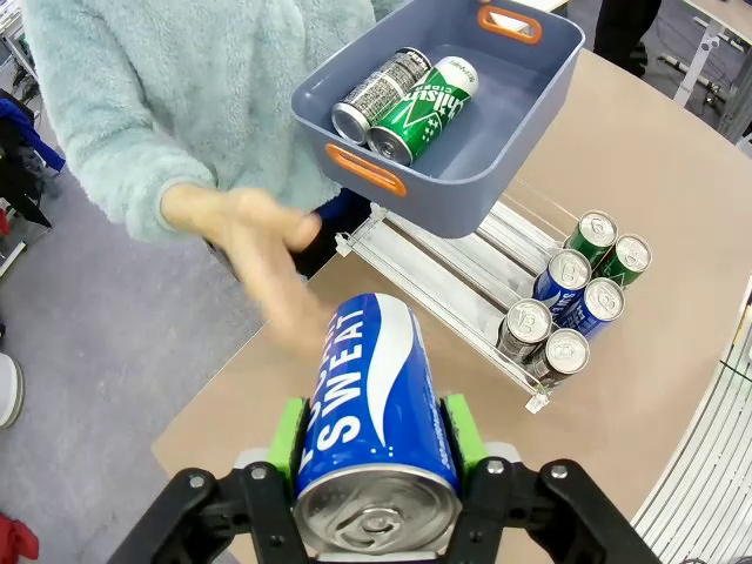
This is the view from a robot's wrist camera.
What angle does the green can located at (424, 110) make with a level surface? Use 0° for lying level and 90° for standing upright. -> 3 degrees.
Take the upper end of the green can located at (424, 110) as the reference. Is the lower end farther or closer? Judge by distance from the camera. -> Closer.
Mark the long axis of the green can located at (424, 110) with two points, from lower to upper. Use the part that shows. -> (380, 158) and (469, 64)
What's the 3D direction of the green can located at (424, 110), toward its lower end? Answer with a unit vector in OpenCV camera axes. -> x=-0.61, y=0.77, z=-0.19
